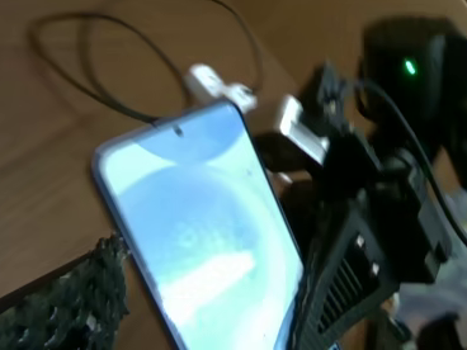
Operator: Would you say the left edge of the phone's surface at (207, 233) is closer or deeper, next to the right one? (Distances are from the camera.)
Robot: Closer
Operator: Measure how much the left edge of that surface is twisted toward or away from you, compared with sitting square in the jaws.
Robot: Toward by 48 degrees
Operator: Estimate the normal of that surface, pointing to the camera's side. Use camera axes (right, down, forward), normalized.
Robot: x=0.58, y=-0.08, z=-0.81
